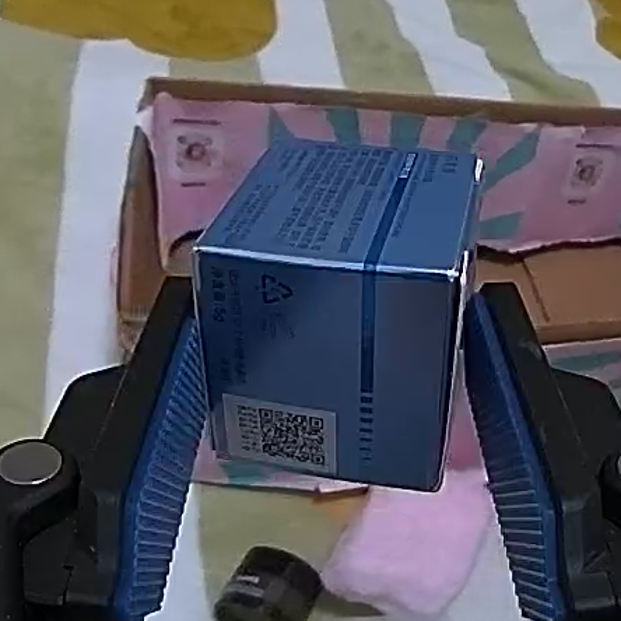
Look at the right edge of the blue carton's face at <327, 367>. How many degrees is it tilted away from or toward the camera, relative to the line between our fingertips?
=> toward by 11 degrees
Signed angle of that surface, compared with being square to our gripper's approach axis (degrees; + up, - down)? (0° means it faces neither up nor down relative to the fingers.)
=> -2
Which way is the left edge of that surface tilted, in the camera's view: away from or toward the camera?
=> away
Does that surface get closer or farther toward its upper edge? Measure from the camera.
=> closer
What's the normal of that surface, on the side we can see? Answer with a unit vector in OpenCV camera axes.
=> (-0.21, 0.52, -0.83)
